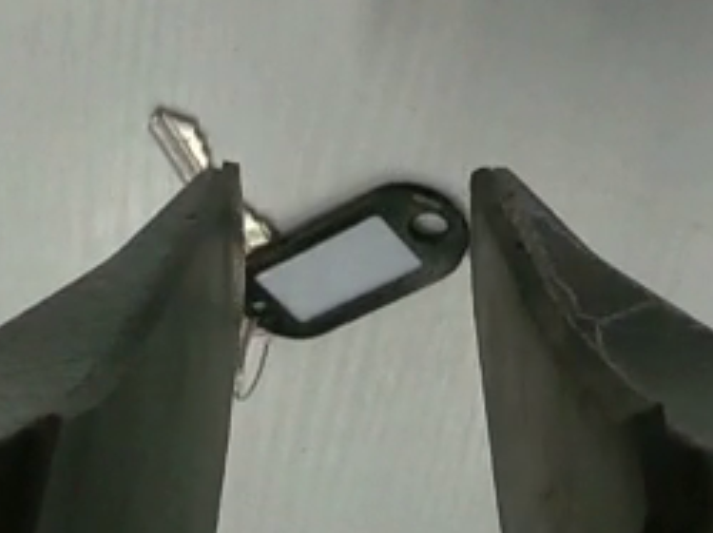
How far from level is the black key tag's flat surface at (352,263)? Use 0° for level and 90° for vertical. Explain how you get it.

Normal (right, down, forward): (-0.17, 0.70, -0.69)
Up: (-0.18, 0.70, -0.70)
Result: 0 deg.

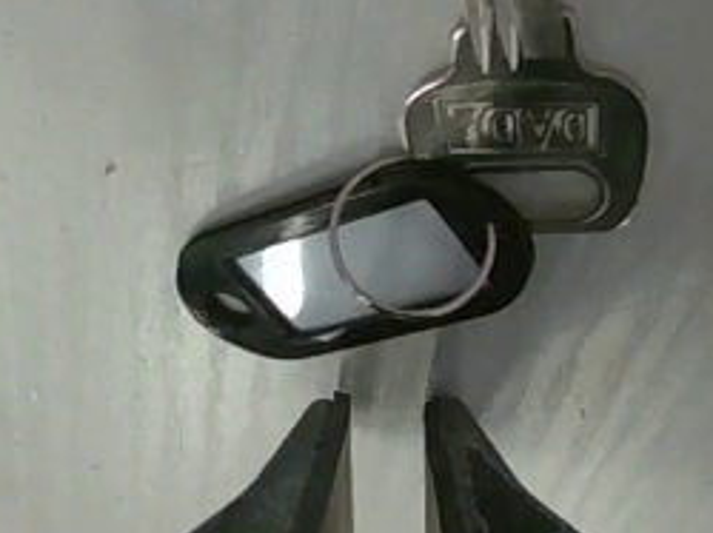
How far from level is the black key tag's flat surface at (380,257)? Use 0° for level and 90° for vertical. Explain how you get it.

Normal (right, down, forward): (-0.33, 0.65, -0.69)
Up: (-0.25, 0.66, -0.71)
Result: 5 deg.

